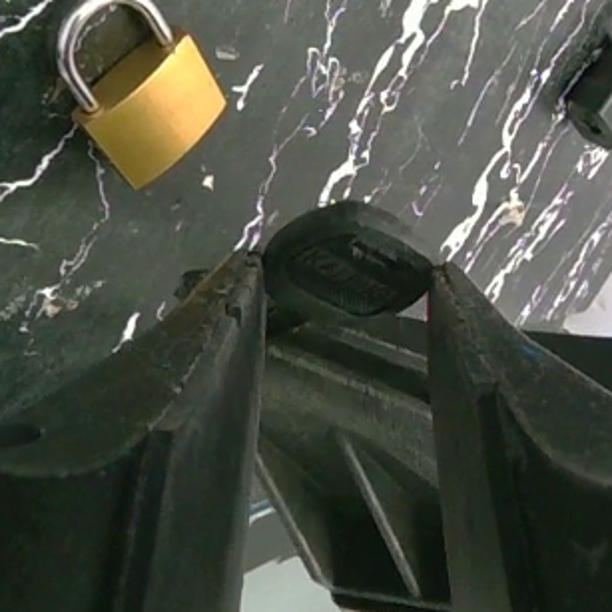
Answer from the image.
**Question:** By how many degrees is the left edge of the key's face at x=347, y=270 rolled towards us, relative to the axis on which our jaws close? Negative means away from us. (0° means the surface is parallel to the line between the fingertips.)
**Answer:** -7

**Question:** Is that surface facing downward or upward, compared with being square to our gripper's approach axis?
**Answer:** up

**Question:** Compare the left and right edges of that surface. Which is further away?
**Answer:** left

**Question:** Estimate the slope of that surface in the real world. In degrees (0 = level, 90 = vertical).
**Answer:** 53 degrees

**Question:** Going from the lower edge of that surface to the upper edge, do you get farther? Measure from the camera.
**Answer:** no

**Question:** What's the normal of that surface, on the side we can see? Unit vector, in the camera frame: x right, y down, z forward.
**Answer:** (-0.17, 0.77, -0.62)

